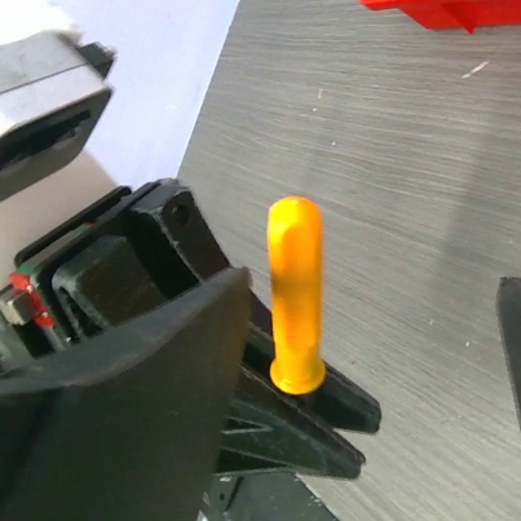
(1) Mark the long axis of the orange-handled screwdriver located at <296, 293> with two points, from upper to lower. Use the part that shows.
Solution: <294, 197> and <297, 395>
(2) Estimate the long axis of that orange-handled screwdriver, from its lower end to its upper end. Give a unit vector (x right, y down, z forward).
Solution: (-0.05, -0.81, -0.59)
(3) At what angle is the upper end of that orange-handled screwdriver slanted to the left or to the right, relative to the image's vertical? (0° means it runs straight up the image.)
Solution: Left by 1°.
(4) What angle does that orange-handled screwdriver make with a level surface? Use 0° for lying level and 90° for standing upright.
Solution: 31°.
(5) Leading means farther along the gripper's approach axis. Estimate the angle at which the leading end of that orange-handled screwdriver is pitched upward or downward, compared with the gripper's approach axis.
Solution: Up by 72°.
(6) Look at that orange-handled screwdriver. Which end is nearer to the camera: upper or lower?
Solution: Upper.
